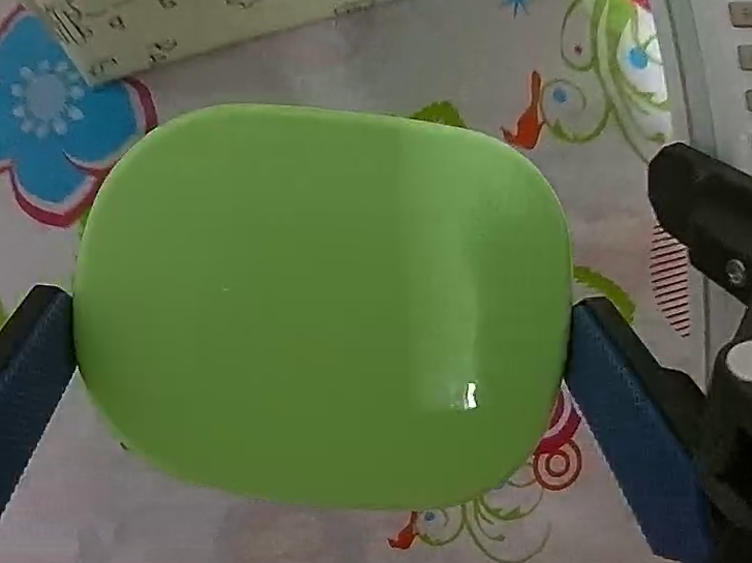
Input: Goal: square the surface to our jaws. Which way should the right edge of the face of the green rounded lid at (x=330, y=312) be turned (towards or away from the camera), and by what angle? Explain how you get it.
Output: Normal (right, down, forward): (0.09, 0.04, -1.00)
Line between the fingertips: (0.99, -0.01, 0.11)
Result: Turn it away from the camera by 1°
